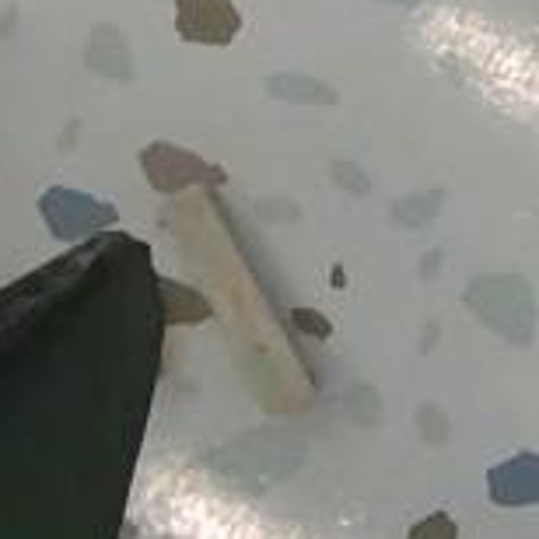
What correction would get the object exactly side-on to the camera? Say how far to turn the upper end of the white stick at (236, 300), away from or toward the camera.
turn it toward the camera by 3°
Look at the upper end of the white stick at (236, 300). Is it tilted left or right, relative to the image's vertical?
left
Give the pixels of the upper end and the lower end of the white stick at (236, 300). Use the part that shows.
(179, 192) and (294, 409)
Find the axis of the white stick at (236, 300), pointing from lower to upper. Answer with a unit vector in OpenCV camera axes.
[-0.47, -0.88, 0.06]
